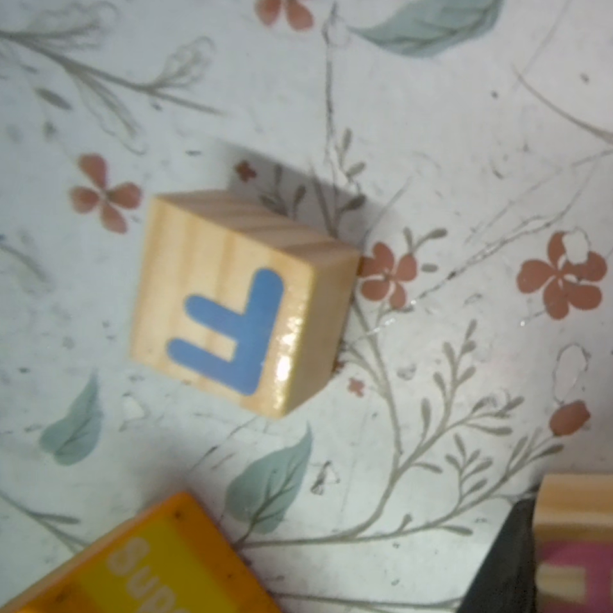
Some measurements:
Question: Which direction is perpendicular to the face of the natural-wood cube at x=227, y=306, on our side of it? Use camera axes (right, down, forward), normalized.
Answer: (-0.60, 0.28, -0.75)

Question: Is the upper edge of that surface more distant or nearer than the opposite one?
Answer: nearer

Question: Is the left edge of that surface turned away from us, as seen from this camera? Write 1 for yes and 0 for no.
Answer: 1

